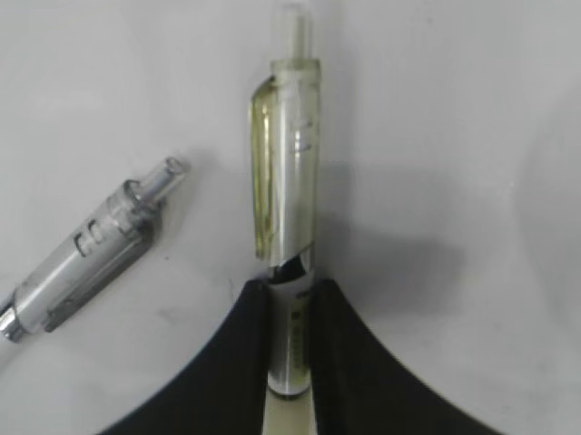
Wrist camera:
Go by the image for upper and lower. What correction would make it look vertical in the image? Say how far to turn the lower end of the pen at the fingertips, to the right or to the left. 0°
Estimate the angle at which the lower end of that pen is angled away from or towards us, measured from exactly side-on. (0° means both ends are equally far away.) 17° away from us
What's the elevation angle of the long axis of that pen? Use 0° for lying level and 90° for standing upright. 3°
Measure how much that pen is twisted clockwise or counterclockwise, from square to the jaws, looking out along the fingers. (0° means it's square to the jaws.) 0°
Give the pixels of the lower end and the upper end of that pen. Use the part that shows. x=289, y=397 and x=286, y=4
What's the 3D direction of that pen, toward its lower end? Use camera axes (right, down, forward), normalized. x=0.01, y=0.96, z=0.29
